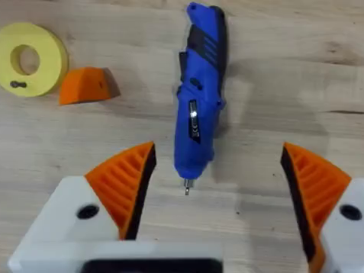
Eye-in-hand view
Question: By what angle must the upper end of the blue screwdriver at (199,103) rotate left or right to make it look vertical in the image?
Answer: turn it 7° left

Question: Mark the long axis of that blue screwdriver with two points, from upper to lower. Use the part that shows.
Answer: (211,5) and (188,195)

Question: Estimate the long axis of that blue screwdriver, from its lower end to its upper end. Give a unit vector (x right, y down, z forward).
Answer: [0.12, -0.98, -0.14]

